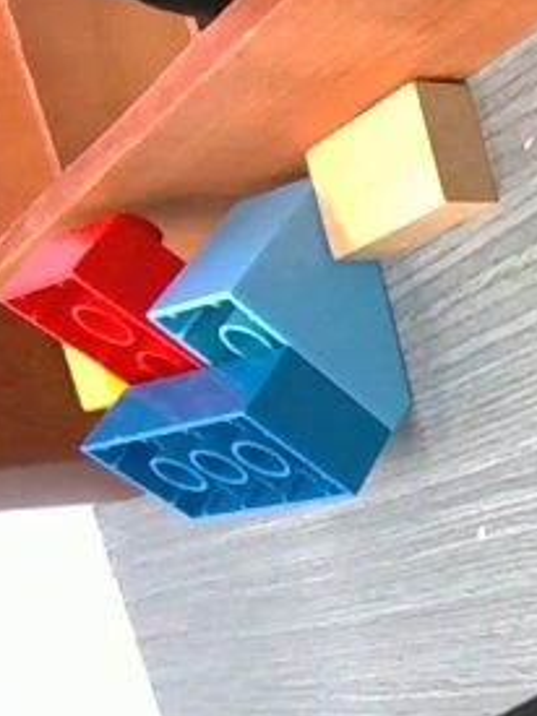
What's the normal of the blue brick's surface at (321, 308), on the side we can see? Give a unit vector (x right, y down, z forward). x=0.53, y=-0.16, z=-0.83
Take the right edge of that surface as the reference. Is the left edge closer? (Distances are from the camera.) yep
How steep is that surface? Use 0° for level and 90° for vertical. 80°
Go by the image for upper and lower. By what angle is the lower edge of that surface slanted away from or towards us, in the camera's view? 13° towards us
